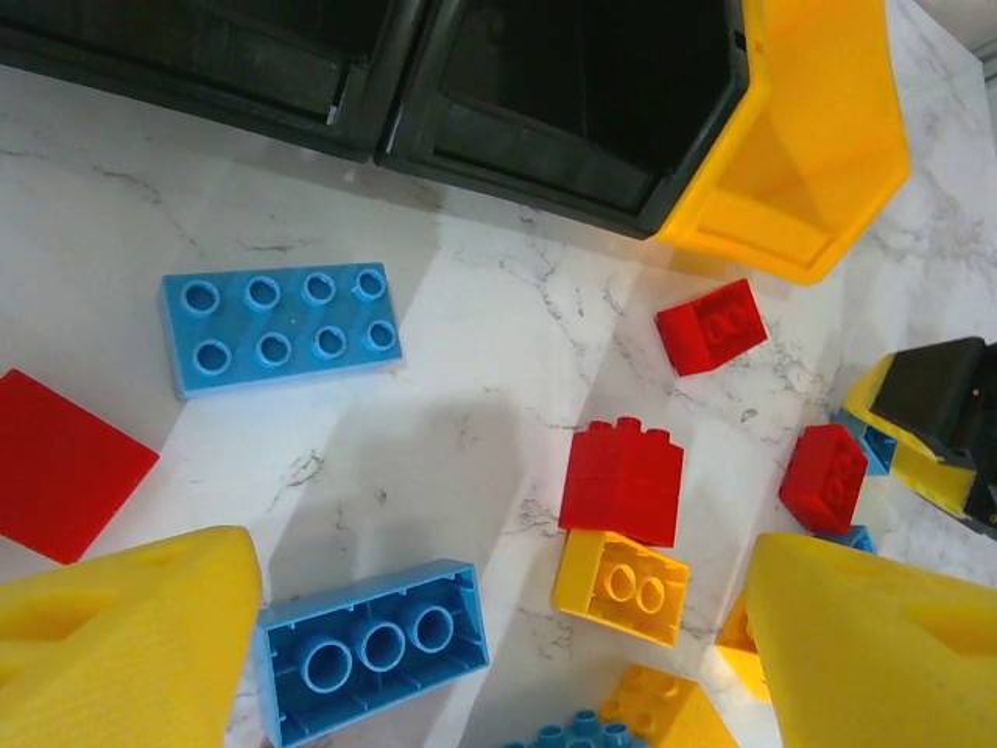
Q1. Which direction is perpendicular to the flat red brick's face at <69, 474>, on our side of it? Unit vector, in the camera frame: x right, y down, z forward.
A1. (0.54, -0.16, -0.83)

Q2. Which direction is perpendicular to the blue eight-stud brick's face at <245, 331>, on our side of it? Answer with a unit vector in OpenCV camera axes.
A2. (0.54, -0.17, -0.82)

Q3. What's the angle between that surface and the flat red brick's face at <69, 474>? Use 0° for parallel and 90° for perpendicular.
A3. 1°.

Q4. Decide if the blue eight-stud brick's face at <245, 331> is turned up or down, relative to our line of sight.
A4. Up.

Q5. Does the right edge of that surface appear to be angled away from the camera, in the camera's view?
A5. Yes.

